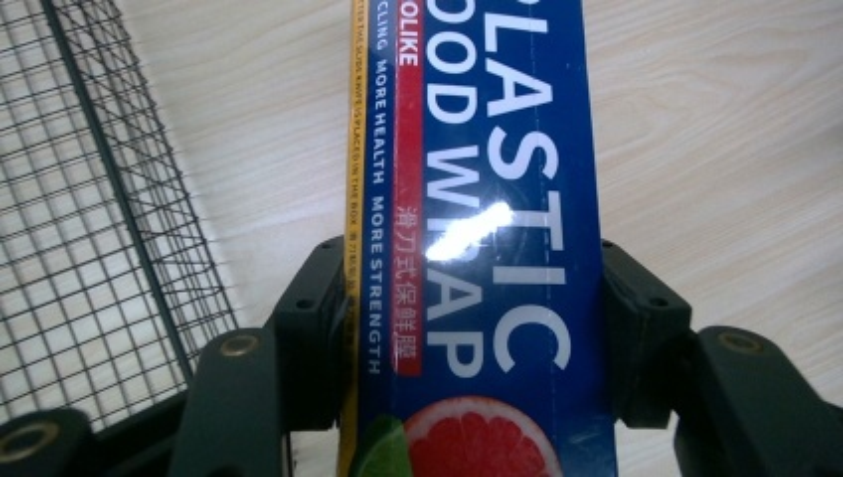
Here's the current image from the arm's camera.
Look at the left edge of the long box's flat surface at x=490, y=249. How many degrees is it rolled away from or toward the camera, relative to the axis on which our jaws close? Toward by 8°.
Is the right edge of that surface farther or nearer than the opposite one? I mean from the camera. Farther.
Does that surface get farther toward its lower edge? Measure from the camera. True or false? False.
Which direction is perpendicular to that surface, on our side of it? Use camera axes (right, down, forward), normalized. x=0.14, y=-0.19, z=-0.97
